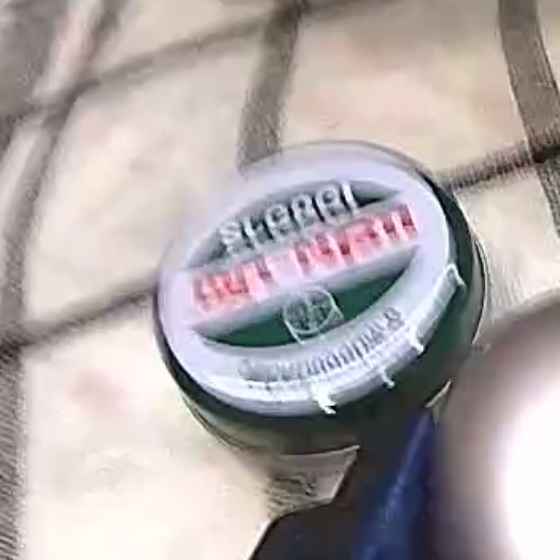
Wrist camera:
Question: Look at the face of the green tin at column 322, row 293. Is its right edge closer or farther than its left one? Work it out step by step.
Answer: Normal (right, down, forward): [-0.33, -0.56, -0.76]
Result: Closer

